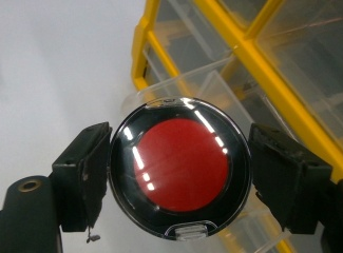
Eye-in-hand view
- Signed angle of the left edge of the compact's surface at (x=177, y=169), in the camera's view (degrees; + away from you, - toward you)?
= -4
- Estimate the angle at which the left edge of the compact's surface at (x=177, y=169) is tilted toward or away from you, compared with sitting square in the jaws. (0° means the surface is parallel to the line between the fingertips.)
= Away by 1 degree.
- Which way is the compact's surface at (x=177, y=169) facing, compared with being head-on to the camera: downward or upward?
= Up.
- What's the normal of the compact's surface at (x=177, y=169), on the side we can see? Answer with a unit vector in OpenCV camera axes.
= x=0.05, y=-0.37, z=-0.93
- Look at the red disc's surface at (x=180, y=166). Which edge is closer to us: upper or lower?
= Lower.
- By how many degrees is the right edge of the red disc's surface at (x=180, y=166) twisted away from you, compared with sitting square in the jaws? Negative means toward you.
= 0
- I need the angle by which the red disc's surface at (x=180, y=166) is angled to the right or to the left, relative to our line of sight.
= Right by 6 degrees.
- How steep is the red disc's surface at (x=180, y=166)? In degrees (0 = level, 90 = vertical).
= 12 degrees.
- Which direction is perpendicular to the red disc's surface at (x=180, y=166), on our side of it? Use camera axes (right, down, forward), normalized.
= x=0.06, y=-0.36, z=-0.93
